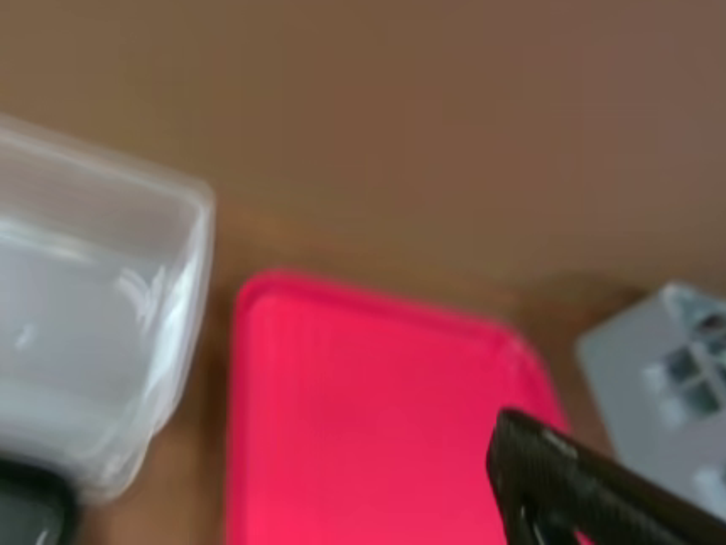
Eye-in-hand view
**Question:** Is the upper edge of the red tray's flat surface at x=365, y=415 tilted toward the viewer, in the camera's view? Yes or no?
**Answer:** no

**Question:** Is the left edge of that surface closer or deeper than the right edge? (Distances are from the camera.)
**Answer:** closer

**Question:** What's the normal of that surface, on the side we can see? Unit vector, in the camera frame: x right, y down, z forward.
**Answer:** x=0.46, y=-0.60, z=-0.65

